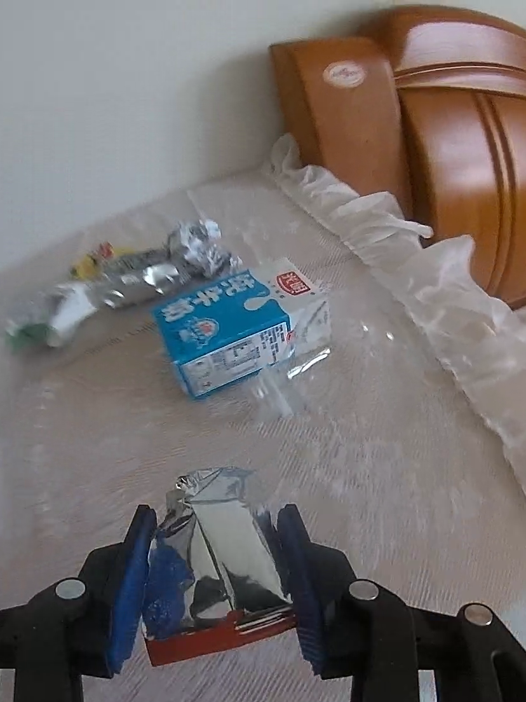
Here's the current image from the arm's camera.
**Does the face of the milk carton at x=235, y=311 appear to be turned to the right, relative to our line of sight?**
No

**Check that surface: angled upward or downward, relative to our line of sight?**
Up

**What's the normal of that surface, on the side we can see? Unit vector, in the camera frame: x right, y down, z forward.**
x=-0.13, y=-0.66, z=-0.74

